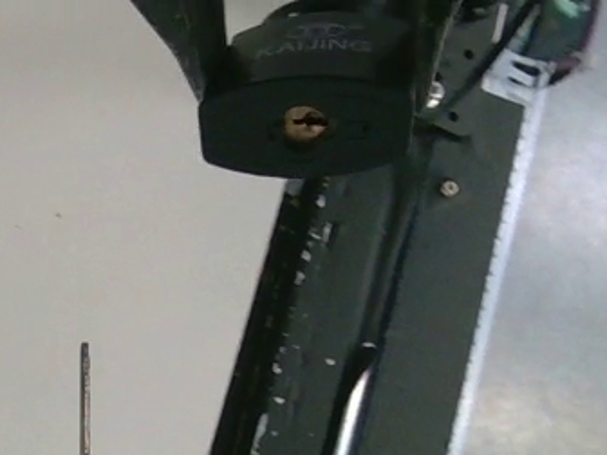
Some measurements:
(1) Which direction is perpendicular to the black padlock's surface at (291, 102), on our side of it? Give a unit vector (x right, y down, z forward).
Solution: (-0.08, 0.55, -0.83)
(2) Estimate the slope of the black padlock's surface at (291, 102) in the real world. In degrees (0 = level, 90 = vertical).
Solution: 58 degrees
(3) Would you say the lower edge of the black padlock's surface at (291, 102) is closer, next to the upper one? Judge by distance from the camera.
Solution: no
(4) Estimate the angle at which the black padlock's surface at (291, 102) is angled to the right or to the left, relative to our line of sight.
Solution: 6 degrees left
